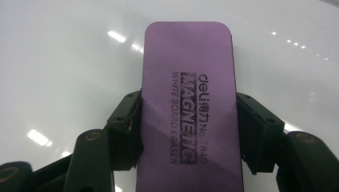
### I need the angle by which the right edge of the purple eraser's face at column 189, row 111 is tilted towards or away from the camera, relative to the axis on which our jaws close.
2 deg towards

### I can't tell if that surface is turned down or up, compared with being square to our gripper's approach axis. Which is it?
Up

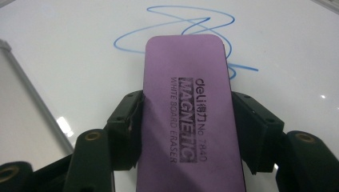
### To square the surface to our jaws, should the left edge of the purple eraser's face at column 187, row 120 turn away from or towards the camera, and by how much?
Turn it 5 deg towards the camera

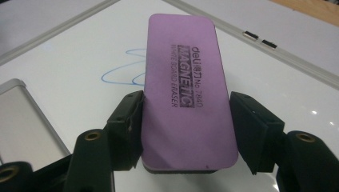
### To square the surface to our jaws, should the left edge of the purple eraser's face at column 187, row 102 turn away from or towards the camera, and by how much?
Turn it 2 deg away from the camera

